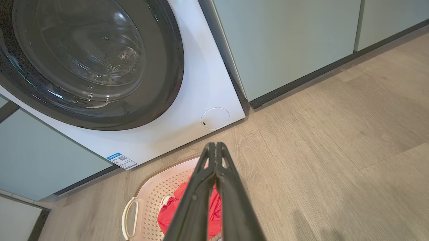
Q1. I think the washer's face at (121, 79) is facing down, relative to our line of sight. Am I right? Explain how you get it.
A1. Normal (right, down, forward): [0.13, 0.64, -0.76]
Result: yes

